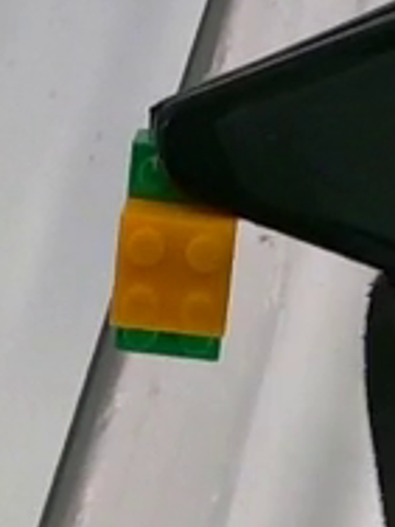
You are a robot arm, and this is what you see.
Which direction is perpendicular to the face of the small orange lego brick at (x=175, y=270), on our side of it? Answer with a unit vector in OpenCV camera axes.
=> [0.01, 0.11, -0.99]
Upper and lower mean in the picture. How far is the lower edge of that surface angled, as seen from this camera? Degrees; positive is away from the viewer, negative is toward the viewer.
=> 7
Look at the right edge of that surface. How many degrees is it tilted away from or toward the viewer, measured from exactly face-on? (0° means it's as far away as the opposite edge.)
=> 0°
